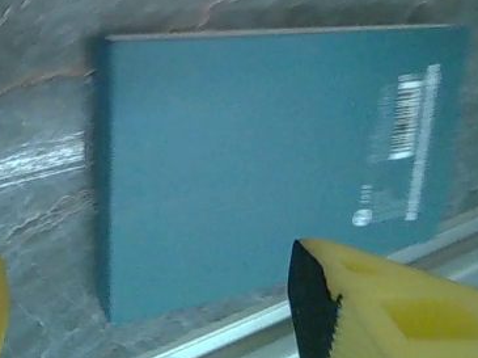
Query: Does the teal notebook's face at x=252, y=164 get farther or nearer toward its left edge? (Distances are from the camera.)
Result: Nearer
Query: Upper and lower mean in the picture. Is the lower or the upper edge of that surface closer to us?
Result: Upper
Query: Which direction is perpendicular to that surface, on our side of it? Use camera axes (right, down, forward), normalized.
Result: x=0.51, y=0.36, z=-0.78
